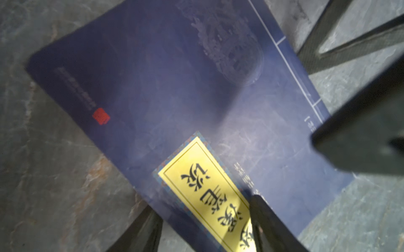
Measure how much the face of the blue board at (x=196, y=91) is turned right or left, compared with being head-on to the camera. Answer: 8 degrees right
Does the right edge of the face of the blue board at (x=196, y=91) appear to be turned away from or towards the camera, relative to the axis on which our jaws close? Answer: Away from the camera
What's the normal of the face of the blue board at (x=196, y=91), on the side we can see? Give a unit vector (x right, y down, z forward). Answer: [0.18, 0.03, -0.98]
